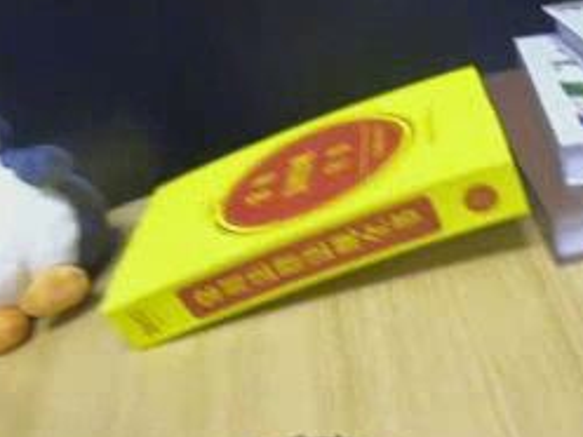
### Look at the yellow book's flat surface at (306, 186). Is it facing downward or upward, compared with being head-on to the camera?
Upward.

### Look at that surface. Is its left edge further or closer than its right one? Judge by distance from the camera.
Further.

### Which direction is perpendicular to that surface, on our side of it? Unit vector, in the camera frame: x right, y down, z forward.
x=-0.47, y=-0.76, z=-0.45

